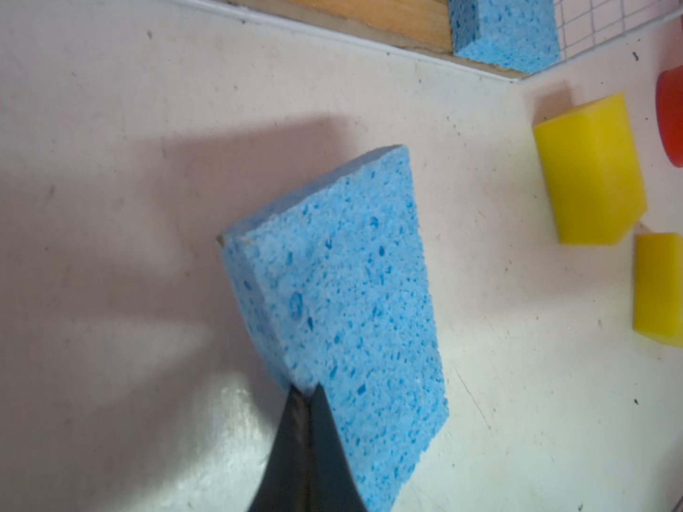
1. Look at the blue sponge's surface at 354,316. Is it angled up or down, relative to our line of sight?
Down.
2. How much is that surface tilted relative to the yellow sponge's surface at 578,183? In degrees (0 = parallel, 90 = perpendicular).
85°.
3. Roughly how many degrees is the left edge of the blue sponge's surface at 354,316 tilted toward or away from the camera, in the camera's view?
50° toward the camera.
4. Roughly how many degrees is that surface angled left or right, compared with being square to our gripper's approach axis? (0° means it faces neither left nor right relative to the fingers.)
41° right.
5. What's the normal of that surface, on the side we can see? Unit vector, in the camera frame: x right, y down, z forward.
x=0.72, y=0.11, z=-0.68
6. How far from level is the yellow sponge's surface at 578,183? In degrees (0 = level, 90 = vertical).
86°.
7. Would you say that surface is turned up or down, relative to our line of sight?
Down.
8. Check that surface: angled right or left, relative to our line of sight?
Left.
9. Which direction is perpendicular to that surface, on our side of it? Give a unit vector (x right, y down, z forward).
x=-0.73, y=0.36, z=-0.58
